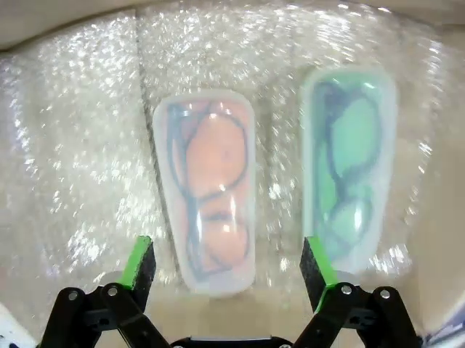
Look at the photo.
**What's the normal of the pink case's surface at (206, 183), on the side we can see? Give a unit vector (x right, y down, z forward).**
[0.00, 0.38, -0.93]

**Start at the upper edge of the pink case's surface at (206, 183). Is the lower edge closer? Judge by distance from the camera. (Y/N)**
N

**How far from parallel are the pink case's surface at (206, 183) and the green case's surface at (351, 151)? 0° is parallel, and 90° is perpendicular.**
2°

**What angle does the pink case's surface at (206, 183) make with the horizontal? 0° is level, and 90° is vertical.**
1°

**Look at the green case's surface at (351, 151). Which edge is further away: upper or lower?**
lower

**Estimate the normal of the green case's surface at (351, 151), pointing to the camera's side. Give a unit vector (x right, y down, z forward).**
[0.02, 0.36, -0.93]

